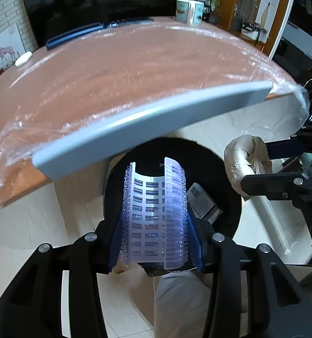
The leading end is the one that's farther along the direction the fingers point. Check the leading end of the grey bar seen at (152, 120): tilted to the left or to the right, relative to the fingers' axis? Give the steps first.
Ends: right (273, 88); left (36, 173)
Axis, left to right (right, down, forward): (0.90, -0.40, 0.19)
Fingers: (-0.02, -0.26, 0.97)
Result: right
